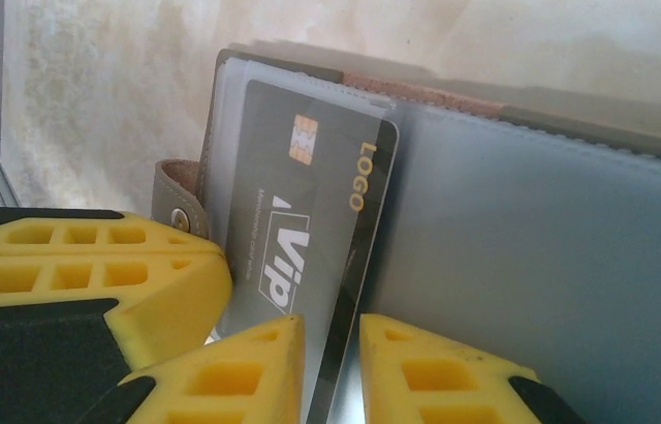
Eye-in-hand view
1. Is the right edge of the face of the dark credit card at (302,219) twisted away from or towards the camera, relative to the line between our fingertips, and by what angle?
Towards by 43 deg.
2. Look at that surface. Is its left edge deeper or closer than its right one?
Deeper.
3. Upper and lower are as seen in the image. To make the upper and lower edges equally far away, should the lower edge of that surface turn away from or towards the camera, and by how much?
Turn it towards the camera by 9 deg.
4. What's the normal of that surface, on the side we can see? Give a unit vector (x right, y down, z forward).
[-0.68, 0.09, -0.73]
